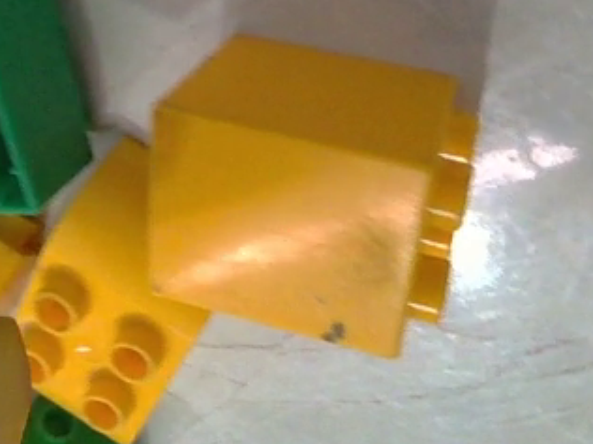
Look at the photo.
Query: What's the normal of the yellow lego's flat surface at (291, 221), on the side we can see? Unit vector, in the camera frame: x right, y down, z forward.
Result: [-0.27, 0.51, -0.81]
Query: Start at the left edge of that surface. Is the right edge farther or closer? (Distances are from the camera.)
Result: closer
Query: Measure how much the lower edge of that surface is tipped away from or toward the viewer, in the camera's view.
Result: 32 degrees away
